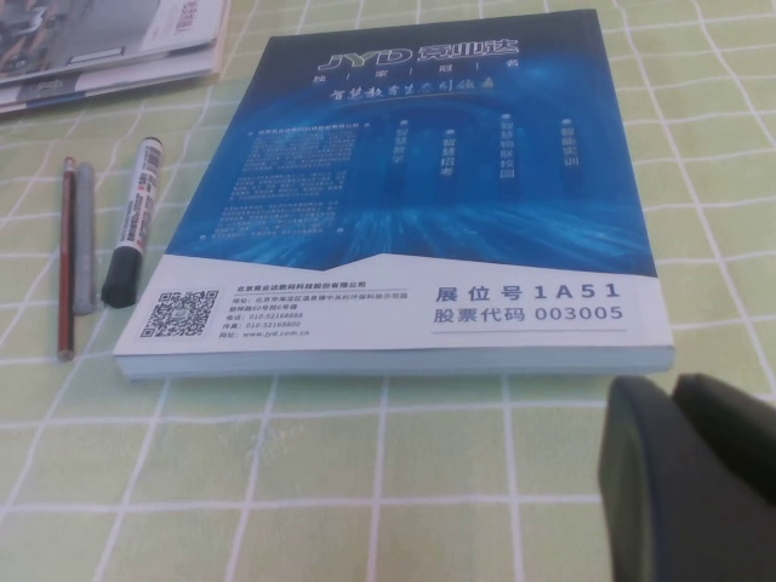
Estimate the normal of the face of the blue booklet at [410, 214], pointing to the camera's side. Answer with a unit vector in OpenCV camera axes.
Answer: x=-0.14, y=-0.73, z=-0.67
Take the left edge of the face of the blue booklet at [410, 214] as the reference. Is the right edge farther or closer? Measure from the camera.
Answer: Closer
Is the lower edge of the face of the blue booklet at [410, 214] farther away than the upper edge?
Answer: No
